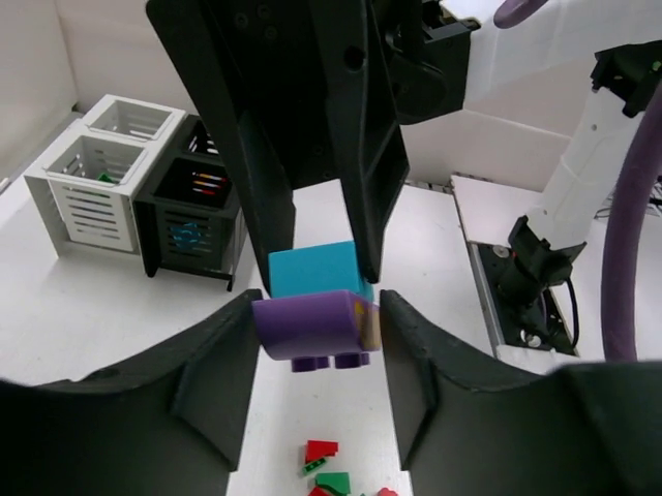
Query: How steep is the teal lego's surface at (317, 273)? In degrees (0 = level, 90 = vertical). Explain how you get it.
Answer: Normal (right, down, forward): x=-0.23, y=-0.12, z=-0.97
Up: x=0.21, y=-0.67, z=-0.71
Result: 44 degrees
